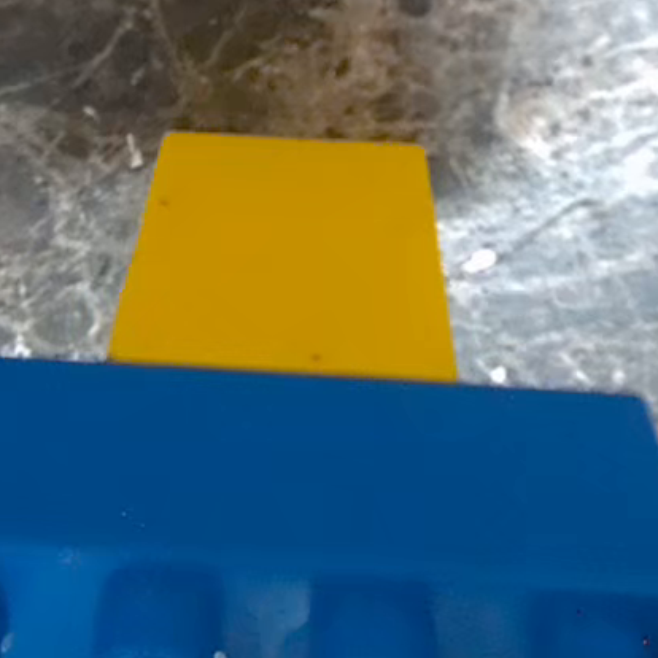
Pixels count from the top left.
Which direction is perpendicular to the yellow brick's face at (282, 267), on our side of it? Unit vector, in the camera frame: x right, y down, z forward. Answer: (0.06, -0.75, -0.66)
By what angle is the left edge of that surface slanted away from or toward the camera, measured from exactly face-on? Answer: 3 degrees toward the camera
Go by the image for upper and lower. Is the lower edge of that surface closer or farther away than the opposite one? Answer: closer
